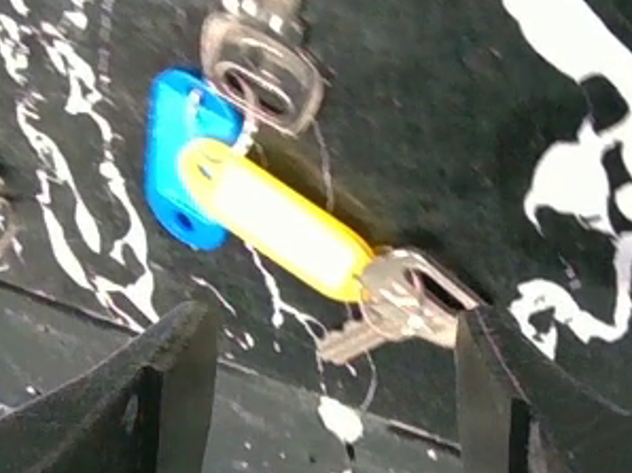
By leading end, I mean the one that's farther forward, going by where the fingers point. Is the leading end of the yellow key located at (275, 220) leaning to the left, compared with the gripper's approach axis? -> Yes.
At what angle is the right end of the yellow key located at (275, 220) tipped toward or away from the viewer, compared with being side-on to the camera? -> 7 degrees toward.
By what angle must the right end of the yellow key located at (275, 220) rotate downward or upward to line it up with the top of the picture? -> Turn it 37 degrees up.
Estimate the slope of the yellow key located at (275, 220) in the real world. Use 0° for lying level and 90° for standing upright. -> 3 degrees.
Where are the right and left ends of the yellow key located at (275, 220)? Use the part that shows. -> (367, 289) and (181, 150)
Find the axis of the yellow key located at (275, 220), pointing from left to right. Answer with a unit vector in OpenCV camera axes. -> (0.80, 0.60, -0.08)
